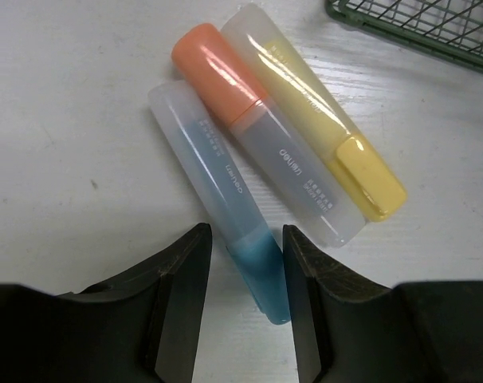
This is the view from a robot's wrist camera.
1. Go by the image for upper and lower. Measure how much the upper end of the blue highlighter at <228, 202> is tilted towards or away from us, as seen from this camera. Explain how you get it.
Ends: upper <167, 82>; lower <288, 321>
Axis, lower to upper (right, down, forward): [-0.44, -0.89, -0.11]
Result: 9 deg towards
